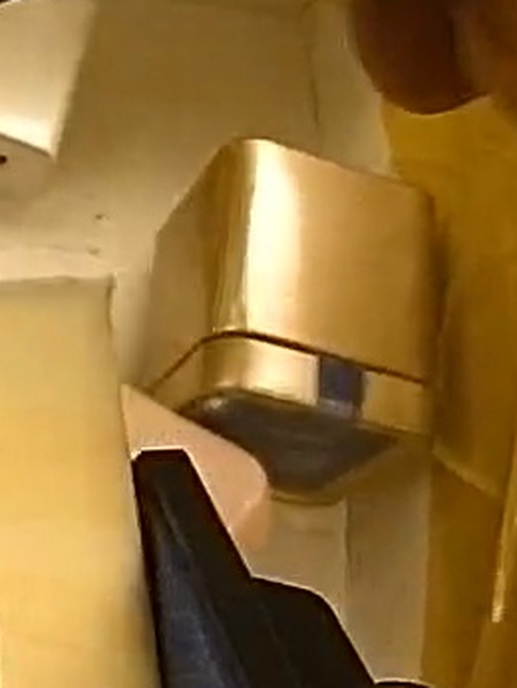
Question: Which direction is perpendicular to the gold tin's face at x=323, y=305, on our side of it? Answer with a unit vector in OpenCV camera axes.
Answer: [0.45, -0.32, -0.83]

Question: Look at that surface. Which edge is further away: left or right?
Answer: right

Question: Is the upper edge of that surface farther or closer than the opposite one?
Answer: farther

